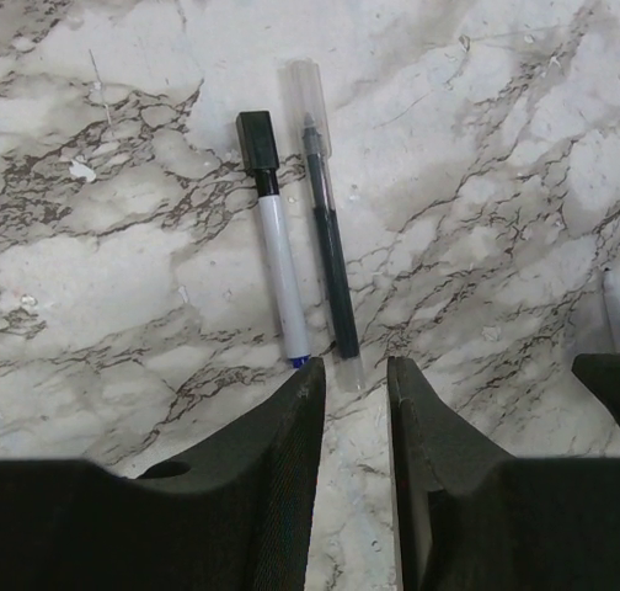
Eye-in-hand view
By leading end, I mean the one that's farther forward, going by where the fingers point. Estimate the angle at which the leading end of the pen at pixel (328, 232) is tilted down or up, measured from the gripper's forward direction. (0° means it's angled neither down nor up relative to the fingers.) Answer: 45 degrees up
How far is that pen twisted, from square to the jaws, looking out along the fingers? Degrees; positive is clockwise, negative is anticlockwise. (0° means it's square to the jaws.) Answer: -12
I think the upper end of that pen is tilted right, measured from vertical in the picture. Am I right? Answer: no
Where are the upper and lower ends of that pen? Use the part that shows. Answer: (301, 60) and (354, 390)
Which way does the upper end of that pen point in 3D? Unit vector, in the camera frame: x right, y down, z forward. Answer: [-0.16, -0.99, -0.06]
